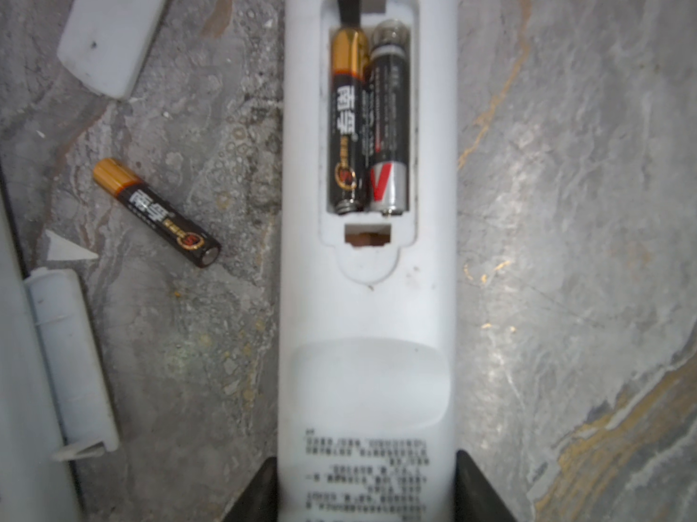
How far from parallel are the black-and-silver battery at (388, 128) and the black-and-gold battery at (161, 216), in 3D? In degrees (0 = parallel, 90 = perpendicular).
51°

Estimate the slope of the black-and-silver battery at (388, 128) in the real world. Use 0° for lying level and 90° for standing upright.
8°

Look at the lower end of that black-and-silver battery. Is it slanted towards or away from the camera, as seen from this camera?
towards the camera

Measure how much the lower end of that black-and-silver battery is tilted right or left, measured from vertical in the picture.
1° right

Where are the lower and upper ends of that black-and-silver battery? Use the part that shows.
(389, 215) and (386, 20)

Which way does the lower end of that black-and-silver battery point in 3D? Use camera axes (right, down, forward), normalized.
[0.00, 0.99, -0.16]

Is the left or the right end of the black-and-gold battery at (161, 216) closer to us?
the right end

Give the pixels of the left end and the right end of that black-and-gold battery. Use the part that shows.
(98, 163) and (213, 260)

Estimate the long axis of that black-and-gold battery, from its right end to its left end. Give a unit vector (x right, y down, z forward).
[-0.78, -0.62, 0.10]

